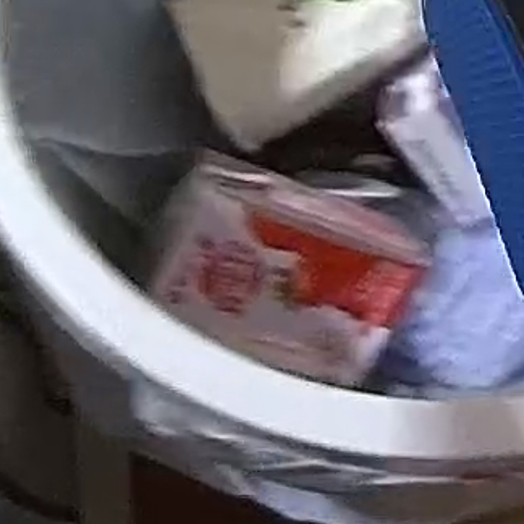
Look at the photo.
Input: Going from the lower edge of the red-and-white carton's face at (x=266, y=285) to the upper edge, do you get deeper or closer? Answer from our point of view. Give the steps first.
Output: Normal (right, down, forward): (0.20, 0.41, -0.89)
Result: closer
